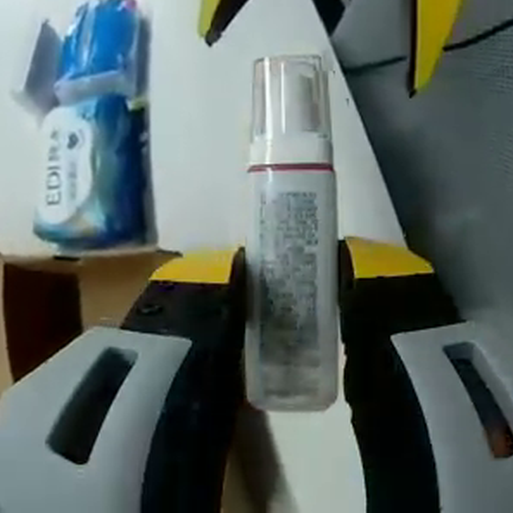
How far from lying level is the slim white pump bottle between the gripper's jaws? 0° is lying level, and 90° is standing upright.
7 degrees
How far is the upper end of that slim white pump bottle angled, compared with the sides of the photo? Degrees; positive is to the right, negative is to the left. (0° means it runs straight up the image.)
0
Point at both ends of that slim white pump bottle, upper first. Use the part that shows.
(289, 55) and (291, 412)
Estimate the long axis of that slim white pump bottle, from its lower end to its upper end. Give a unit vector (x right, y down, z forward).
(0.02, -1.00, 0.00)
